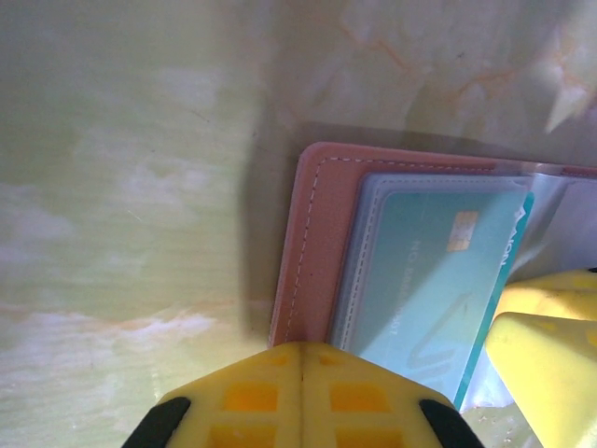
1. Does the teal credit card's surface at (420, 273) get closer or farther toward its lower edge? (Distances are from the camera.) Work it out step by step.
Normal (right, down, forward): (0.41, 0.34, -0.85)
Result: farther
